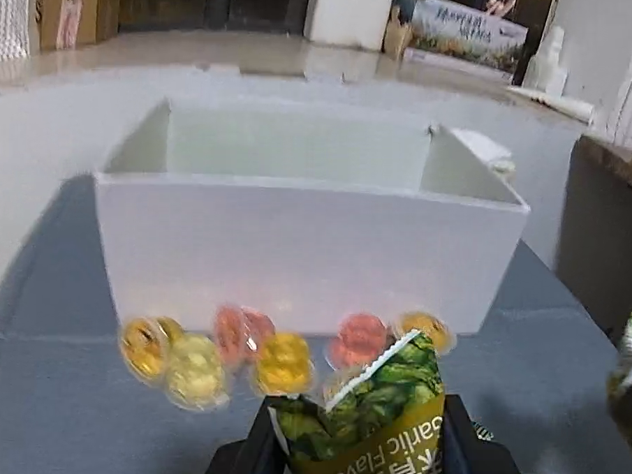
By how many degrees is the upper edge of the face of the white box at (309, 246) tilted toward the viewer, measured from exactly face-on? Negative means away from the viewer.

34

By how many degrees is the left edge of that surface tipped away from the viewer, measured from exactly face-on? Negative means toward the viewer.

-6

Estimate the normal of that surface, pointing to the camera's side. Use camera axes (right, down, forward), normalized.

(0.10, 0.55, -0.83)

